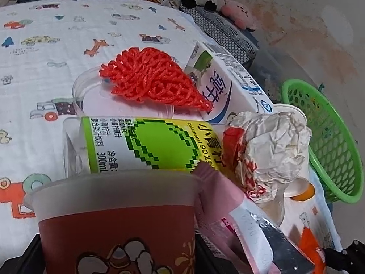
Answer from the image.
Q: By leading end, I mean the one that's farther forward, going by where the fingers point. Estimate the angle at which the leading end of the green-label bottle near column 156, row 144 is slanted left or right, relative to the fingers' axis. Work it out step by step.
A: Ends: right column 230, row 142; left column 81, row 148
Axis, left to right (right, down, forward): [0.83, -0.02, 0.56]
Fingers: [-0.30, -0.08, 0.95]
Result: Right by 73 deg.
